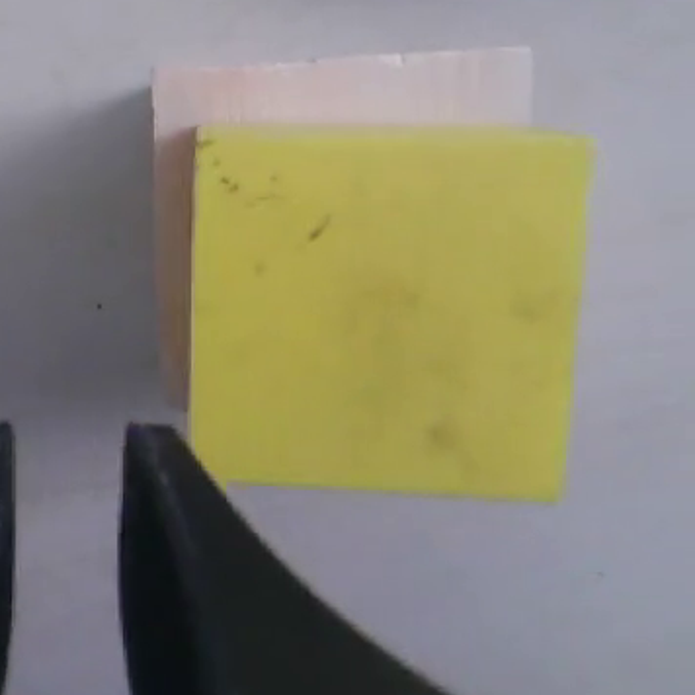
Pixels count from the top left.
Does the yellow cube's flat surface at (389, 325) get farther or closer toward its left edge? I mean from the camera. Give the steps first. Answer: Normal (right, down, forward): x=0.14, y=0.28, z=-0.95
Result: closer
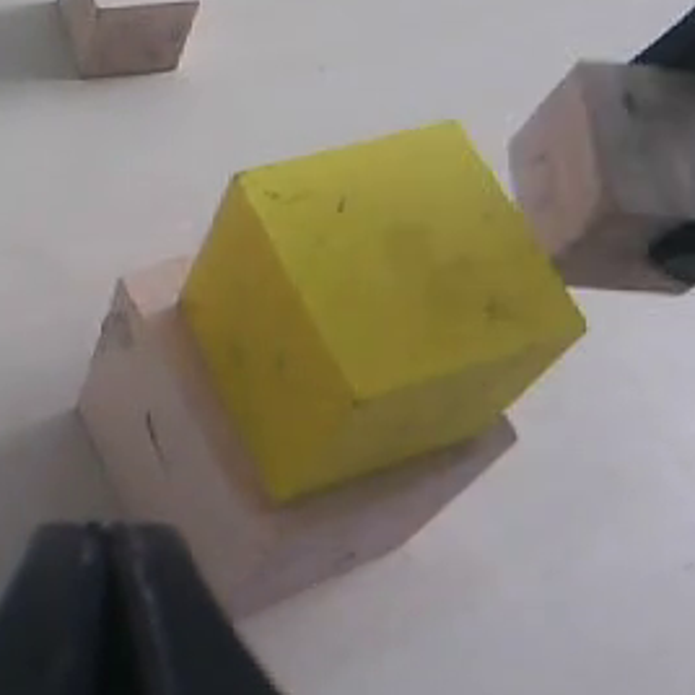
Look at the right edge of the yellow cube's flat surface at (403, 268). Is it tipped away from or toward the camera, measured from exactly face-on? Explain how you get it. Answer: Normal (right, down, forward): x=0.34, y=-0.46, z=-0.82
Result: away from the camera
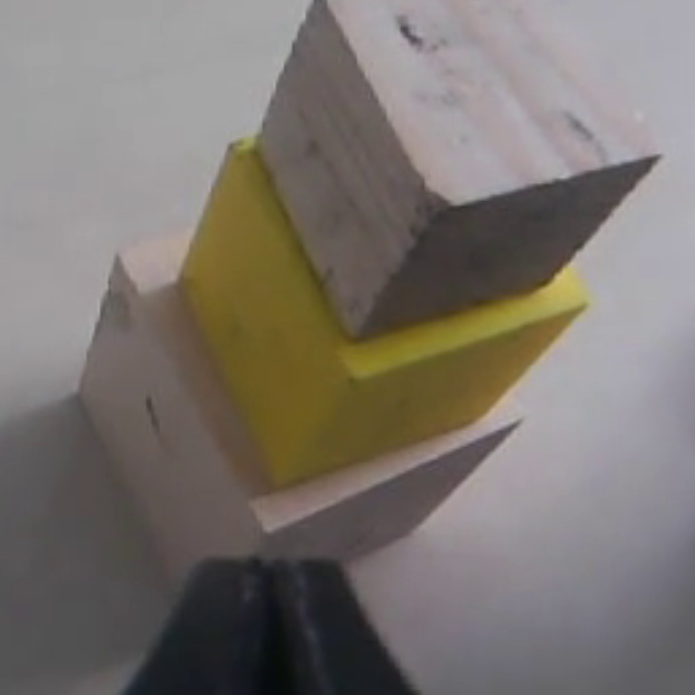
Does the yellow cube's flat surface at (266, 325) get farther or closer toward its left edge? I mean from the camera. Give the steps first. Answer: Normal (right, down, forward): x=-0.84, y=0.29, z=-0.47
Result: farther
